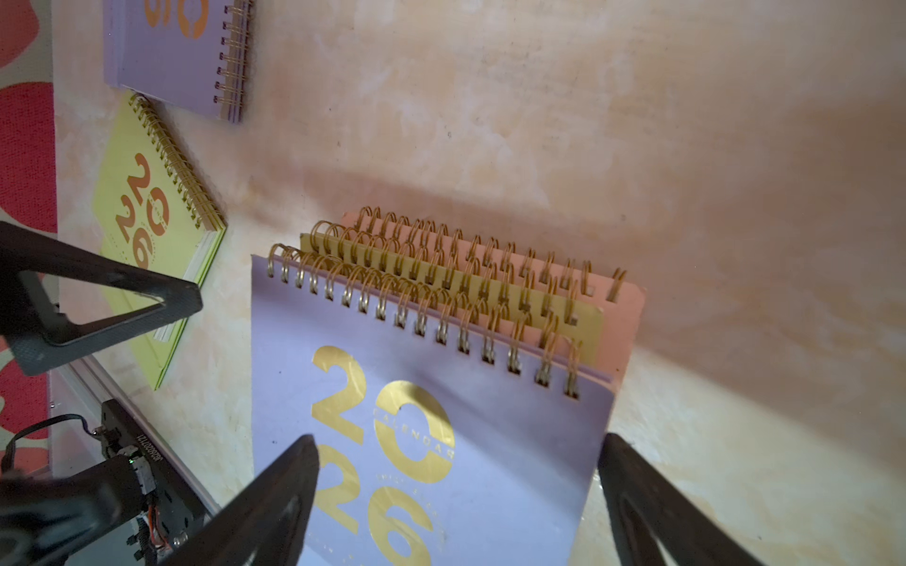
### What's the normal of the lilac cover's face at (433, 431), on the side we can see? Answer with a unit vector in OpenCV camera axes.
x=-0.44, y=0.18, z=-0.88

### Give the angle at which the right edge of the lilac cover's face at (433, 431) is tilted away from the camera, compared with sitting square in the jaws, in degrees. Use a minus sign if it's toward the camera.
-26

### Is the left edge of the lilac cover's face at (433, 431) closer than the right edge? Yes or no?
no

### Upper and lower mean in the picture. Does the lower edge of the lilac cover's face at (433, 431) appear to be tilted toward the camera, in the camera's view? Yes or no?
no

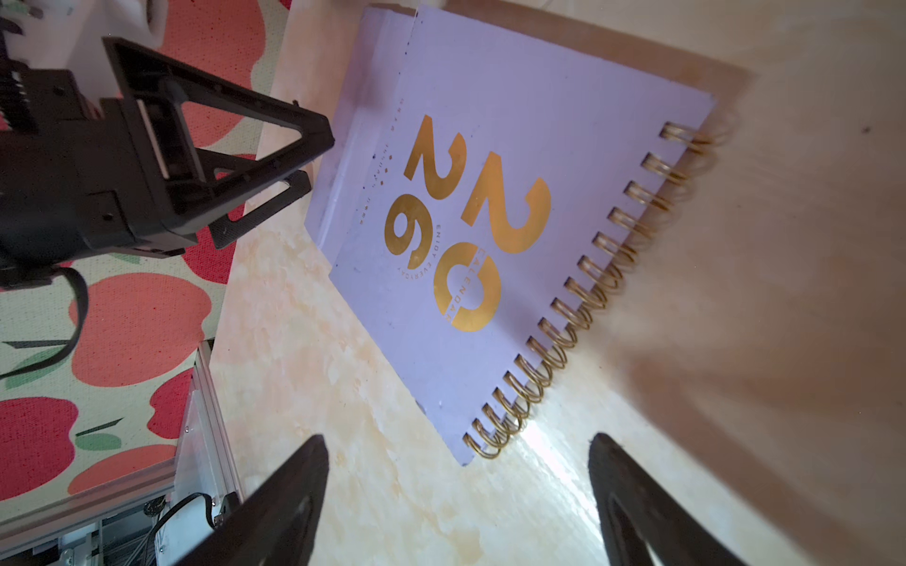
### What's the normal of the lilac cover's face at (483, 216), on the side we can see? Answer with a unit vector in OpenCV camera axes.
x=-0.62, y=0.01, z=-0.78

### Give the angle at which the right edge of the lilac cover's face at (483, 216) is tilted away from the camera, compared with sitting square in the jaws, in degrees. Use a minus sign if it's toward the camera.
-38

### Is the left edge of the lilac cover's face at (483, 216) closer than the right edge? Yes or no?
no

